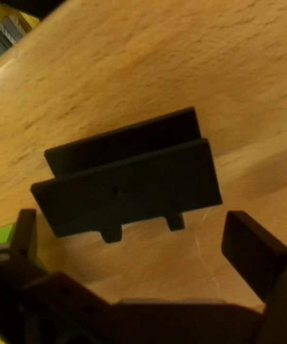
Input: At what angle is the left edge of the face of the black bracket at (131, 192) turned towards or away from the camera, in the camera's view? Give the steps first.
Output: Normal (right, down, forward): (0.06, 0.55, -0.84)
Result: 2° towards
